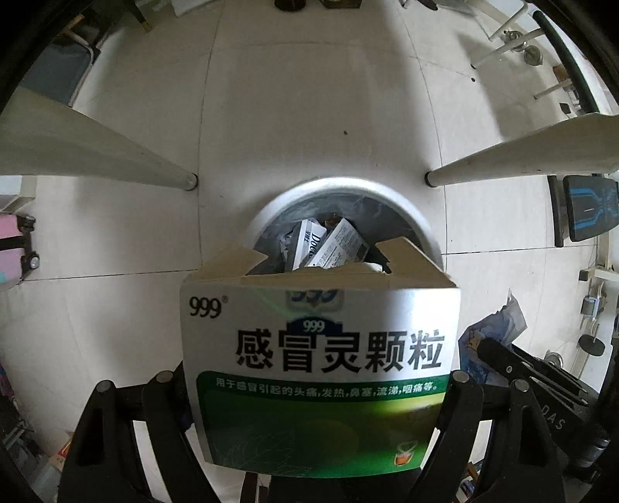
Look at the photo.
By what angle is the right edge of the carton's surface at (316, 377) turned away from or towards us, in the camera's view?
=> 2 deg towards
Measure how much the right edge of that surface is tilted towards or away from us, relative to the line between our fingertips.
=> 4 deg towards
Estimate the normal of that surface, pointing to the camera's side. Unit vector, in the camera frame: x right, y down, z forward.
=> (-0.05, -0.09, -0.99)
